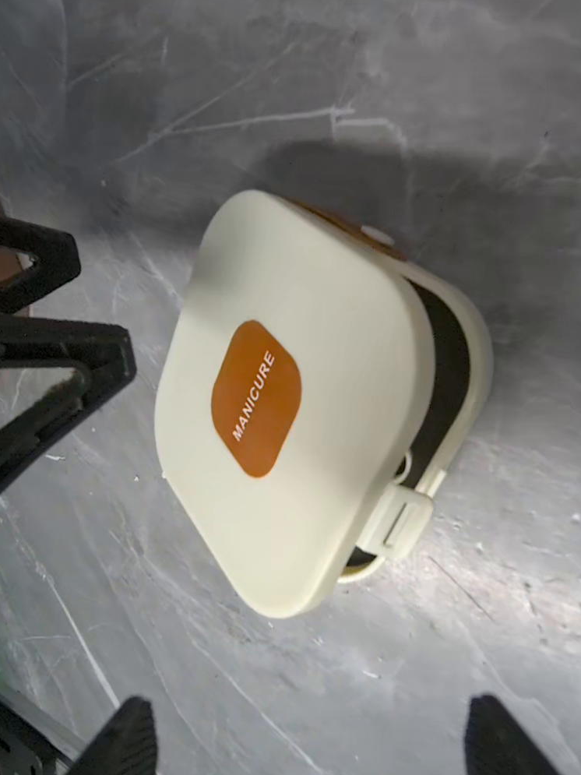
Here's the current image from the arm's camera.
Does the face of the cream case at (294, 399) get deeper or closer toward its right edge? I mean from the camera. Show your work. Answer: Normal (right, down, forward): x=-0.66, y=-0.05, z=-0.75
Result: Closer
